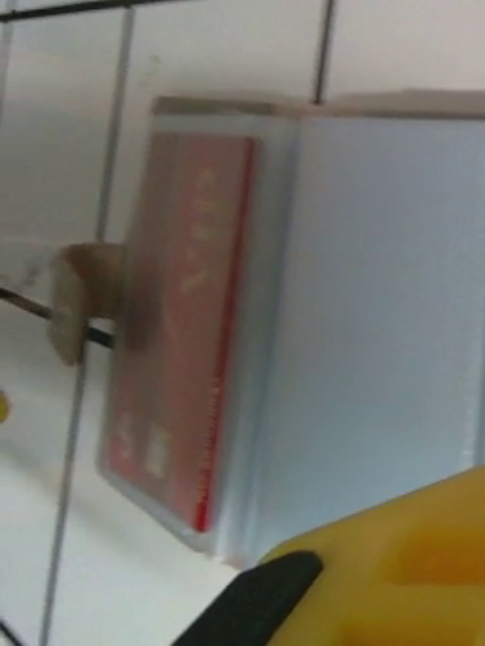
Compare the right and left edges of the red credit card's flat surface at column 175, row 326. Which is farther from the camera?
Left
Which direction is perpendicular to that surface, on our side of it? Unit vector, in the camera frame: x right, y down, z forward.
x=-0.88, y=0.00, z=-0.48
